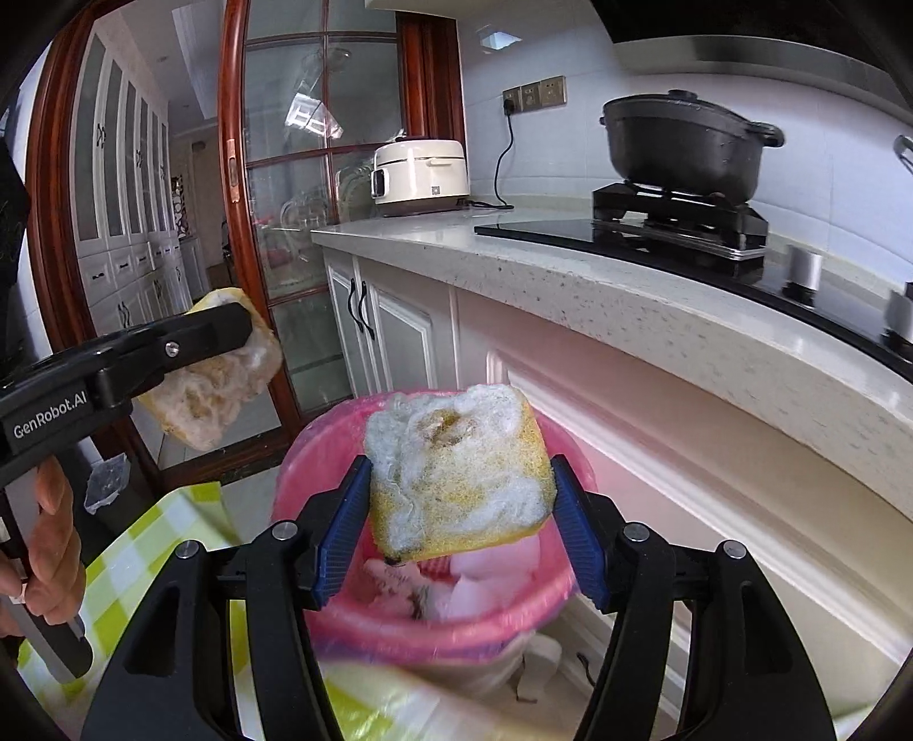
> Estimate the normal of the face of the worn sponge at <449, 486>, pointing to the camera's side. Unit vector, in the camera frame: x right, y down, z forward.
x=-0.11, y=-0.43, z=-0.90
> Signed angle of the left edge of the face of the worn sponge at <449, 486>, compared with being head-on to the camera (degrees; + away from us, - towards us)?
7
